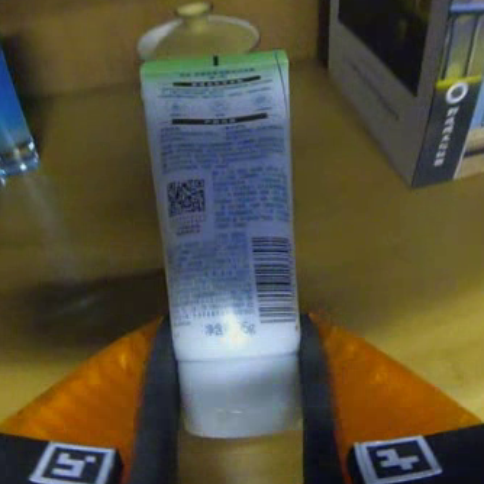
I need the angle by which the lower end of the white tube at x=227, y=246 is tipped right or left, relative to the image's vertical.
3 degrees right

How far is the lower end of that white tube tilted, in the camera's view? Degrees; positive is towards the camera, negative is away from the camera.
-11

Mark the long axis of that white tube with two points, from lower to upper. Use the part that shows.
x=239, y=439 and x=218, y=51

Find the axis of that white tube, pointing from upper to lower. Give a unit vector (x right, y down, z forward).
x=0.04, y=0.99, z=0.14

